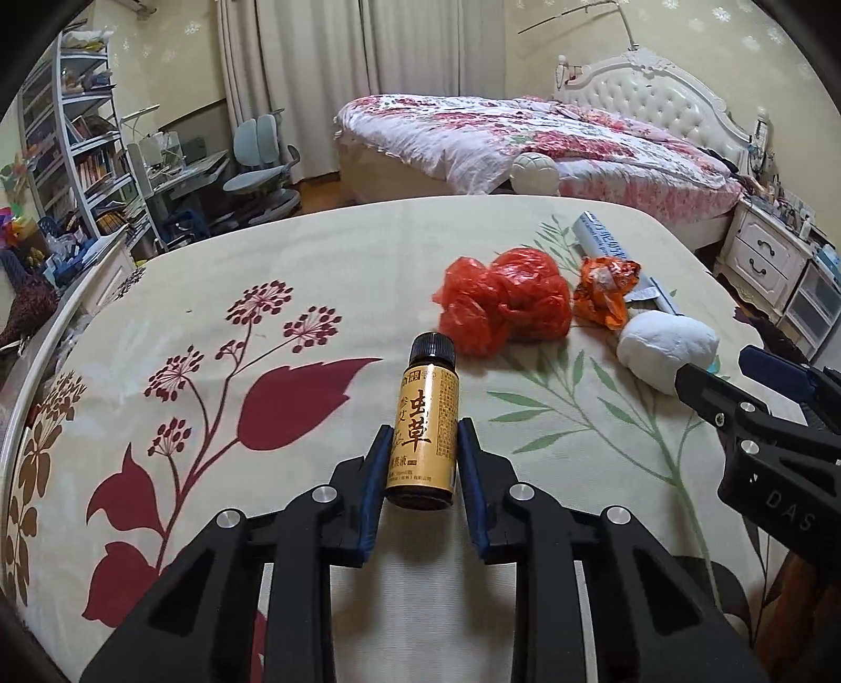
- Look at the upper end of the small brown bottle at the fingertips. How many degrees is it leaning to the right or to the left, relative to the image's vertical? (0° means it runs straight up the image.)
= 4° right
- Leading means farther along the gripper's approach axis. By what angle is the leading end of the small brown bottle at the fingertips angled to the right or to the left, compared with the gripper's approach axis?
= 5° right
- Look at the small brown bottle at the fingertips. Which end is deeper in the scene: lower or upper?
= upper
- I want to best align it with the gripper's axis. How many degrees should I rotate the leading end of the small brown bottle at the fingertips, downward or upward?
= turn it 33° down
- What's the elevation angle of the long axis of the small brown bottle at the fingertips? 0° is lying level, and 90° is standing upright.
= 0°
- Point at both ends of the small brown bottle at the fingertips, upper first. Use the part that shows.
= (432,332) and (420,509)
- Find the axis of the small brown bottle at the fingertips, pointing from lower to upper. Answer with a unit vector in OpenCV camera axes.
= x=0.07, y=-0.72, z=0.69
